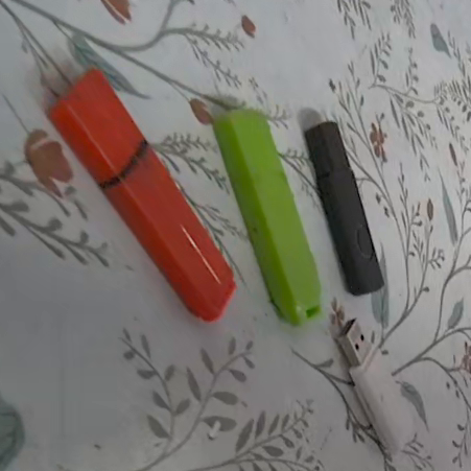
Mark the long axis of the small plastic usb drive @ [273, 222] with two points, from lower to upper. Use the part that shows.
[307, 322] and [235, 109]

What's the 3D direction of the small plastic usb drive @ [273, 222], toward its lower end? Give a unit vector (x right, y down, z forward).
[0.32, 0.95, -0.01]

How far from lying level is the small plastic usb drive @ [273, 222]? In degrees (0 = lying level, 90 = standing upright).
0°.

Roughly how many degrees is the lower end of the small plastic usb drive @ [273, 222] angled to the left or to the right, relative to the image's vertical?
19° right.

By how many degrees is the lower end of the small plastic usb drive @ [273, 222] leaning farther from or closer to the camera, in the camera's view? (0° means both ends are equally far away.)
0°.

